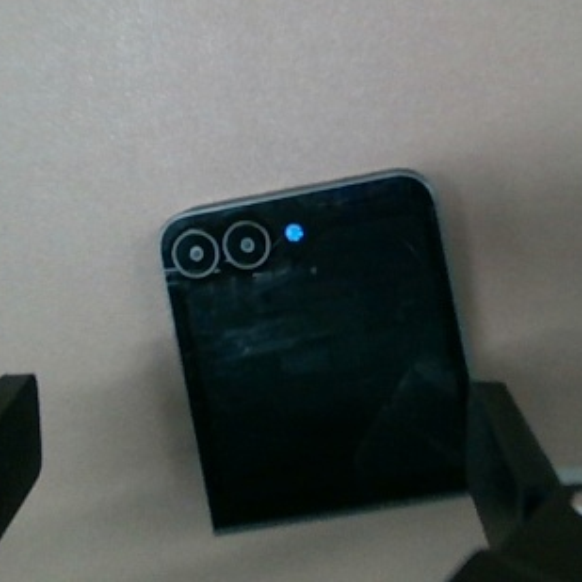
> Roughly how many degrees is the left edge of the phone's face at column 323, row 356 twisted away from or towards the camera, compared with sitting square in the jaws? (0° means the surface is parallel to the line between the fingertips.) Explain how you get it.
Normal (right, down, forward): (-0.11, 0.20, -0.97)
Line between the fingertips: (1.00, -0.01, -0.02)
Result: 5 degrees away.
